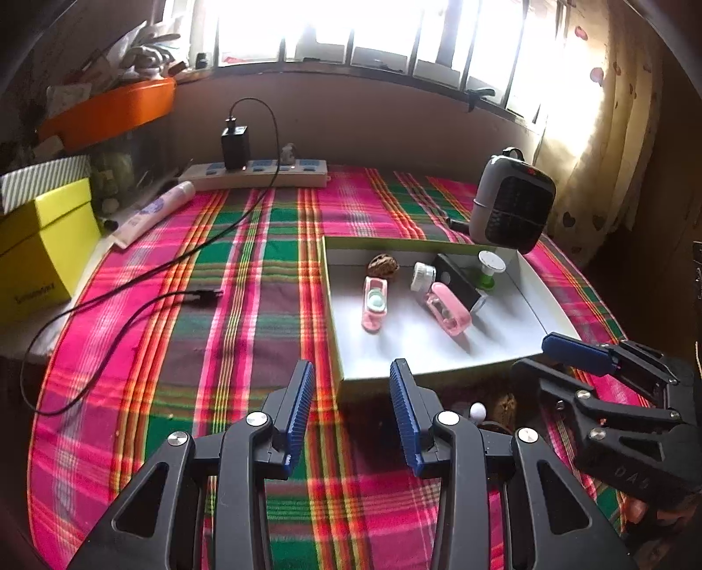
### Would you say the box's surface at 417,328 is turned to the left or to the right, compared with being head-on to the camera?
To the right.

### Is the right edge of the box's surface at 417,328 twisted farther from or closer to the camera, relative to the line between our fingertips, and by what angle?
7 degrees farther from the camera.

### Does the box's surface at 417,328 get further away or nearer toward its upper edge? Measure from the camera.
Further away.

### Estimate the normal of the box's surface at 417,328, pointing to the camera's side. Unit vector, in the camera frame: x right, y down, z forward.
(0.14, -0.72, -0.68)

